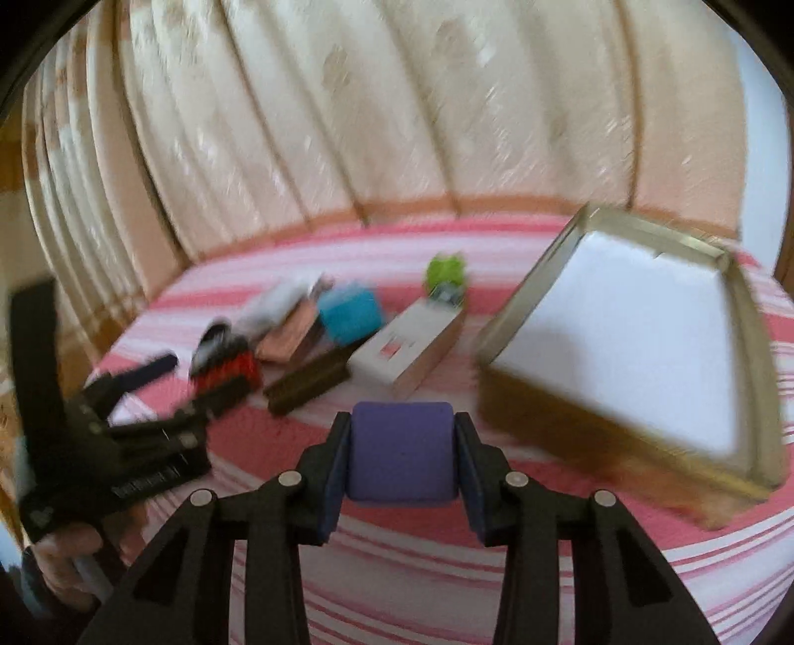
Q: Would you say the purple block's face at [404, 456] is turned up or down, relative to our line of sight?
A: up
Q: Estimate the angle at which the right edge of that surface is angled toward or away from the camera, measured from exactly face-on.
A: 0°
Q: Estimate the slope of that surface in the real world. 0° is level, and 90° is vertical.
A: 19°
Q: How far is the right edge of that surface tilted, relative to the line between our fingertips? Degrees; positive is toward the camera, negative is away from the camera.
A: 1
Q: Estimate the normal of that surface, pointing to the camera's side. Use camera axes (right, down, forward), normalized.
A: [-0.03, -0.60, -0.80]
